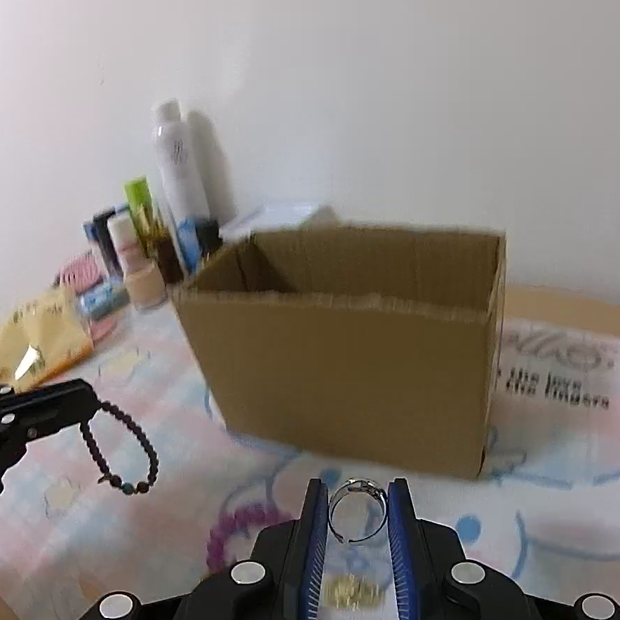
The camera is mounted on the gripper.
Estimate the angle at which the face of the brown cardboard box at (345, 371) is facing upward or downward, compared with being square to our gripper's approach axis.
Downward by 30 degrees
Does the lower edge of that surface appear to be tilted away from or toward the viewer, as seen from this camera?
Away from the viewer
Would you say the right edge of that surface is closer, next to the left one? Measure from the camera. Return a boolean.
True
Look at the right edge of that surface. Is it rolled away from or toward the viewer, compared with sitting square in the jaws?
Toward the viewer
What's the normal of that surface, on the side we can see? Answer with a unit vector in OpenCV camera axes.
[-0.41, 0.54, -0.73]
